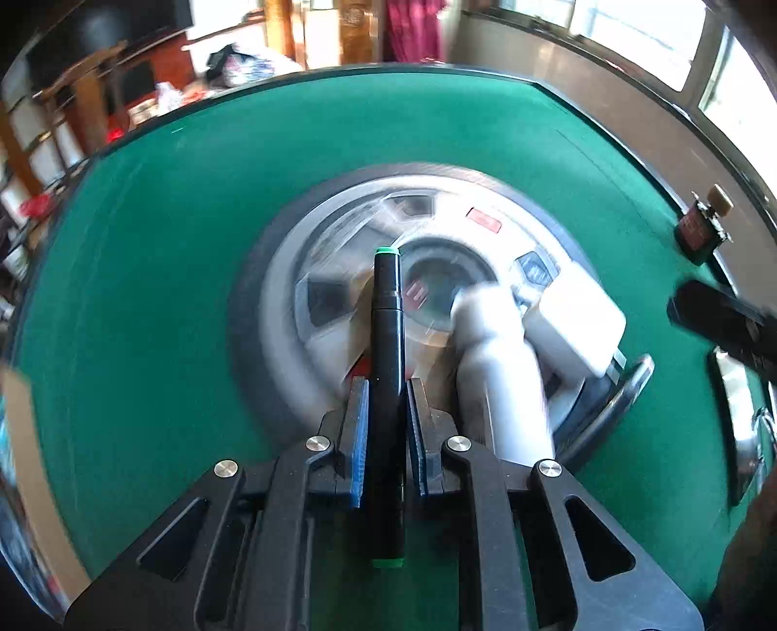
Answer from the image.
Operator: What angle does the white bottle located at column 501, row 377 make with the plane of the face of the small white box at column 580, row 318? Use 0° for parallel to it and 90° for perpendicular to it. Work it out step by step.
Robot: Ends: lower column 521, row 468; upper column 473, row 286
Axis, upper to lower (right, down, forward): (0.11, 0.84, -0.53)
Other normal: (0.09, -0.45, -0.89)
Result: 6°.
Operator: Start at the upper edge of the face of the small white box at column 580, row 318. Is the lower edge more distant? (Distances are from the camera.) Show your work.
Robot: Normal (right, down, forward): (0.09, -0.45, -0.89)
Result: Nope.
